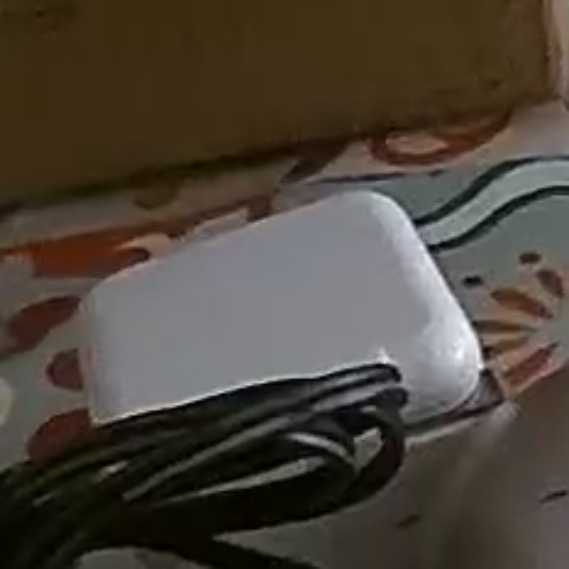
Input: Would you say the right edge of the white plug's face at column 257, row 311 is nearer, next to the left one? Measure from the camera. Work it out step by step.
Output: Normal (right, down, forward): (-0.23, -0.82, -0.52)
Result: yes
